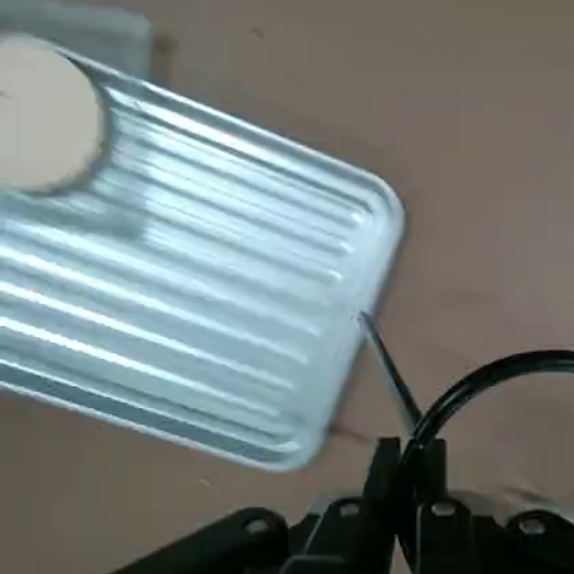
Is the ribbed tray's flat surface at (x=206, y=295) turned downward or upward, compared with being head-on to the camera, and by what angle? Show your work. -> Normal (right, down, forward): (-0.15, 0.04, -0.99)
Result: down by 4 deg
